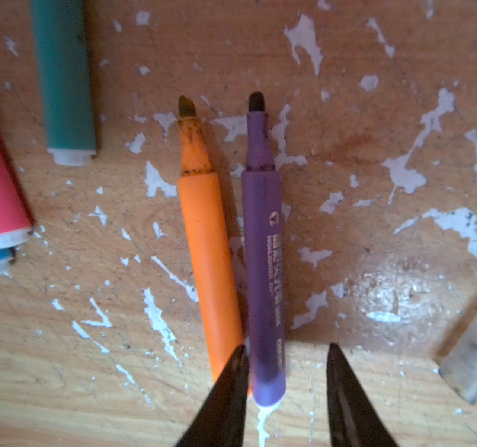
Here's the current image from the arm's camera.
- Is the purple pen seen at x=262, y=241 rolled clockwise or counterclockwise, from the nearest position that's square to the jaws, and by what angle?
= 2 degrees counterclockwise
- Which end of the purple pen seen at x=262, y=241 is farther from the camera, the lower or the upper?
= Lower
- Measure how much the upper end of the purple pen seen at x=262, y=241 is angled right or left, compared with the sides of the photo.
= 3 degrees left
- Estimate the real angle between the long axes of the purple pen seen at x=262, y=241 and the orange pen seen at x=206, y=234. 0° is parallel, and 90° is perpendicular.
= 5 degrees
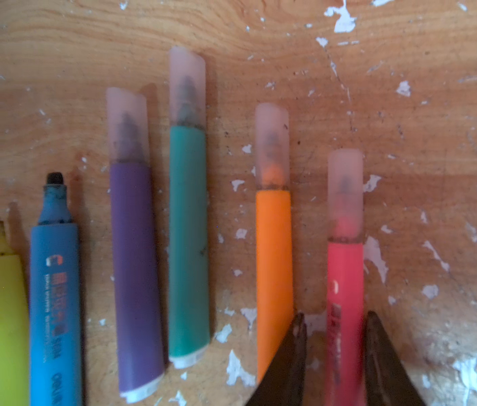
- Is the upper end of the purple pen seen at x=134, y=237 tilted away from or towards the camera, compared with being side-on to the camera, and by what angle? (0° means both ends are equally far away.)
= 4 degrees away
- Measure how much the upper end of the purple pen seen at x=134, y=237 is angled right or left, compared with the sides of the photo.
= 3 degrees left
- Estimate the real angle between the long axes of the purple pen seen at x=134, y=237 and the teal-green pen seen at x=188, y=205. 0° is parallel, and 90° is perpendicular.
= 5 degrees
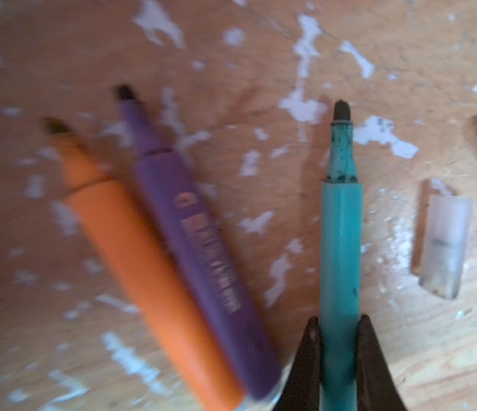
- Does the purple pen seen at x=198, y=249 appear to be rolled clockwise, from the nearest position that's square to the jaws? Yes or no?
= No
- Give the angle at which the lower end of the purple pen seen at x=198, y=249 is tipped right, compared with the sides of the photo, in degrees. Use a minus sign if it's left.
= 25
